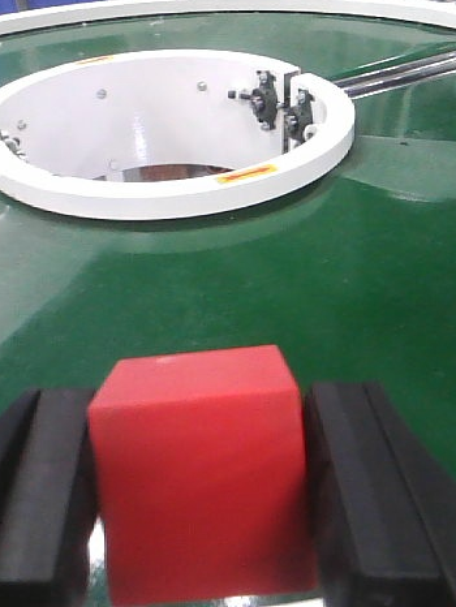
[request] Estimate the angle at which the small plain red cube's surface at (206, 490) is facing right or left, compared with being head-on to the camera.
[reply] 1 degree right
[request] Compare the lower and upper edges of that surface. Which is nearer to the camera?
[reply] Upper
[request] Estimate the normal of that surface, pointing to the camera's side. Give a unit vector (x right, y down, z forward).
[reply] x=0.04, y=0.31, z=-0.95
